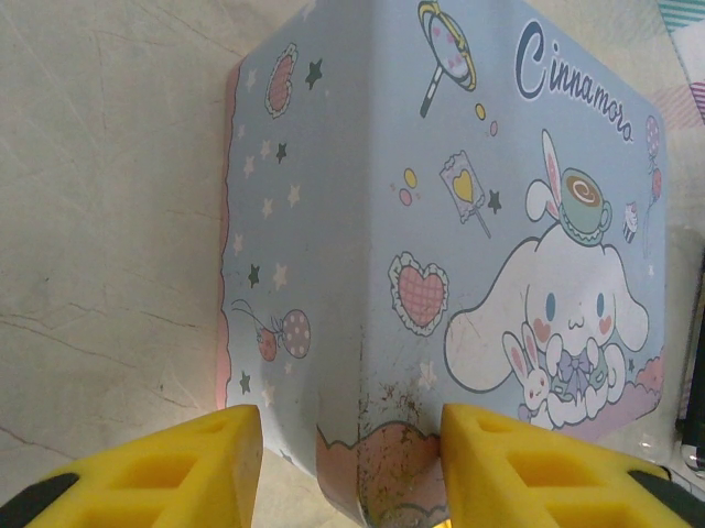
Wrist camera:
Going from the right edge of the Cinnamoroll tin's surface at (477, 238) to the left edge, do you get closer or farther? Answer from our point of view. Closer
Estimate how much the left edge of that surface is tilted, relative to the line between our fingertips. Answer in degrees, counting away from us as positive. -37
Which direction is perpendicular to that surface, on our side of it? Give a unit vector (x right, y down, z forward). (0.61, -0.03, -0.79)
